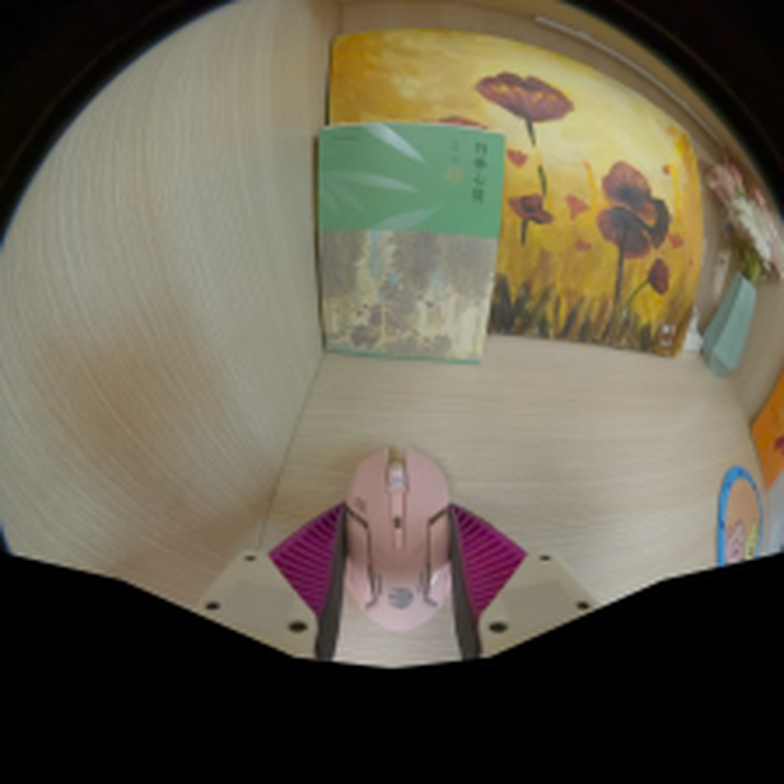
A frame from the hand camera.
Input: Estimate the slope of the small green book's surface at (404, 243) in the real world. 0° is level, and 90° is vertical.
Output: 77°
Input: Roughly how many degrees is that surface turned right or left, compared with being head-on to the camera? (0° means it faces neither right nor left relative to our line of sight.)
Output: left by 5°
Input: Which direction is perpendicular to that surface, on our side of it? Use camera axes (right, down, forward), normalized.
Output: (-0.13, 0.55, -0.83)
